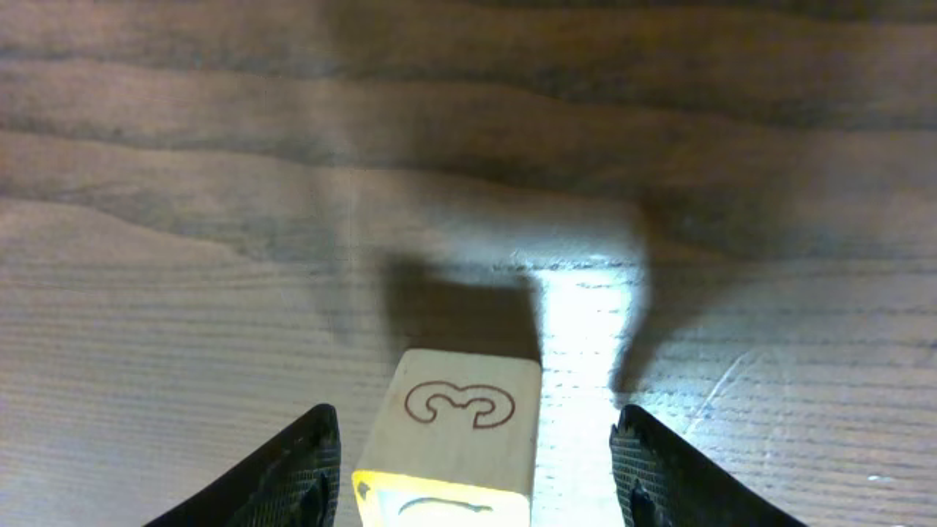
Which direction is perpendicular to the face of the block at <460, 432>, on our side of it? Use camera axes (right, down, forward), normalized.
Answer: x=-0.07, y=-0.81, z=-0.59
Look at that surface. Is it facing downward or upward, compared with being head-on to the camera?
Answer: up
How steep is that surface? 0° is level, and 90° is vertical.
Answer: 85°
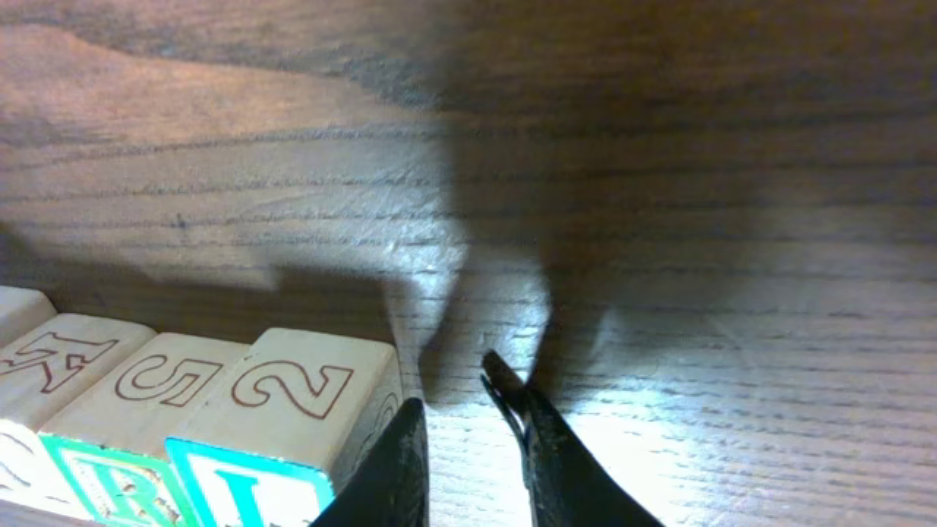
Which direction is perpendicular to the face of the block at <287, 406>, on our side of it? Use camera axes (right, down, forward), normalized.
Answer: x=0.03, y=-0.86, z=-0.51
